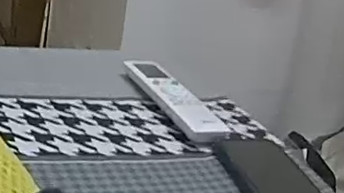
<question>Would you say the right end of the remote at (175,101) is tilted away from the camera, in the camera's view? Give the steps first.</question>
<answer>Ends: right (222,145); left (126,58)
Axis, left to right (right, down, forward): (0.50, 0.40, -0.77)
Result: Nope</answer>
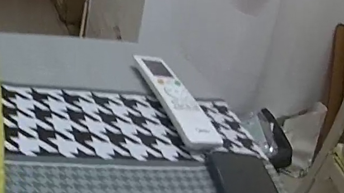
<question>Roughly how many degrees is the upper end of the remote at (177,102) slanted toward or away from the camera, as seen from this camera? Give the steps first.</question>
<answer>Ends: upper (138,51); lower (211,155)
Axis, lower to upper (right, down, forward): (-0.41, -0.53, 0.74)
Result: Away by 48°</answer>
